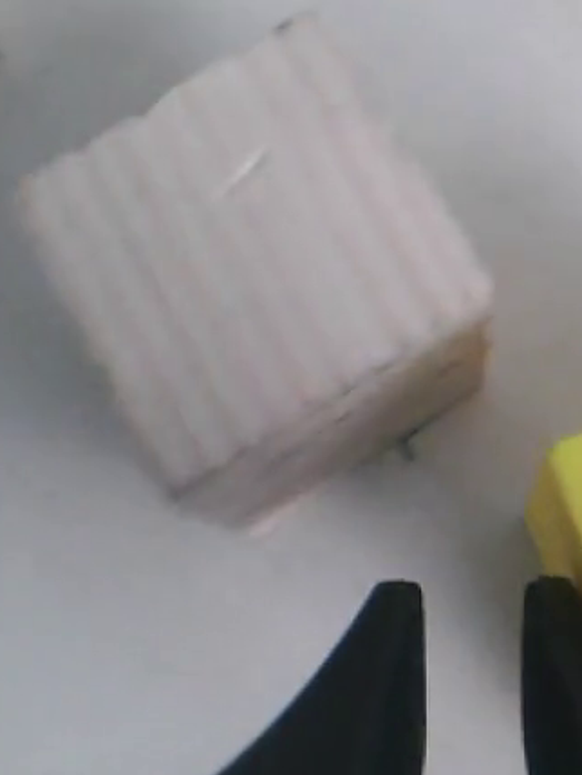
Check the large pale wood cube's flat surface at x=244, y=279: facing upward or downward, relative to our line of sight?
up
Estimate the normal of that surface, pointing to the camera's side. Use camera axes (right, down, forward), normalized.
x=-0.21, y=-0.20, z=-0.96
